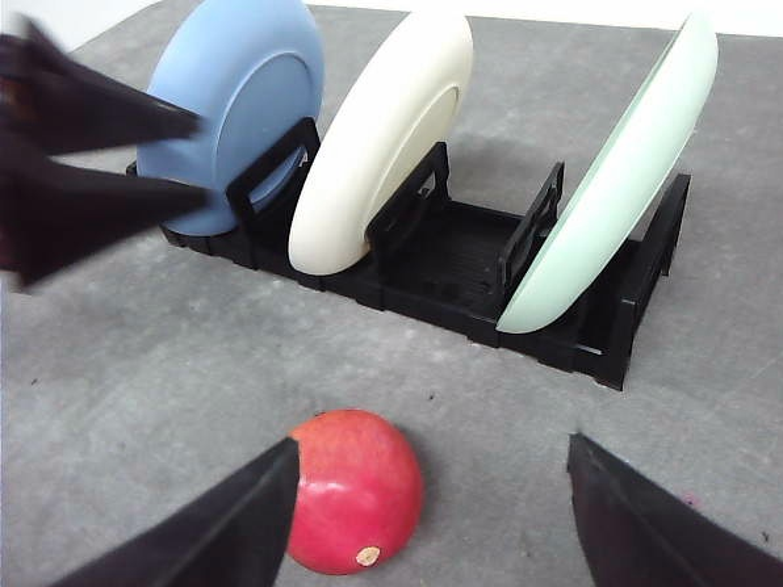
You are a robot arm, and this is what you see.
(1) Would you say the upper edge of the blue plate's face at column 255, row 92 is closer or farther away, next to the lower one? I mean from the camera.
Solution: Closer
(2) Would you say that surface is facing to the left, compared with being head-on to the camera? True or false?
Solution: False
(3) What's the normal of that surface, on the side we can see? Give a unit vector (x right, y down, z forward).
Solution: [0.84, 0.51, -0.20]
